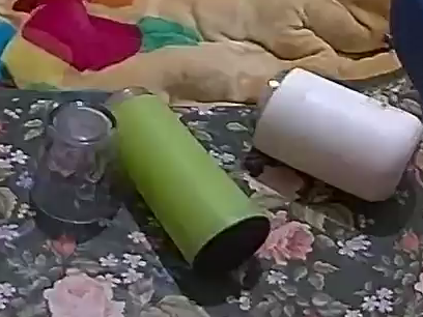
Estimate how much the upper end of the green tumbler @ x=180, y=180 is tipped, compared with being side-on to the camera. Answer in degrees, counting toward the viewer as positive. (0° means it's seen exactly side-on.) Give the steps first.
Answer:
Ends: upper x=118, y=92; lower x=243, y=264
Axis, lower to upper (right, down, forward): [-0.51, -0.67, 0.53]
Result: -33
